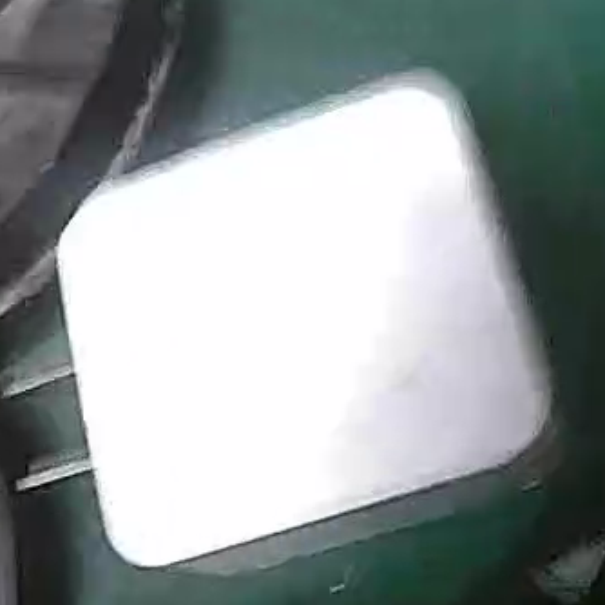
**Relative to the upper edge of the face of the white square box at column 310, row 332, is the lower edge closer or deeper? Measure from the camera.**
Closer.

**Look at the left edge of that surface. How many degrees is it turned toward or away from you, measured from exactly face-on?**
Away from me by 18°.

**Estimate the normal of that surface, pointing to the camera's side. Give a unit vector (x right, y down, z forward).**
[-0.30, -0.25, -0.92]

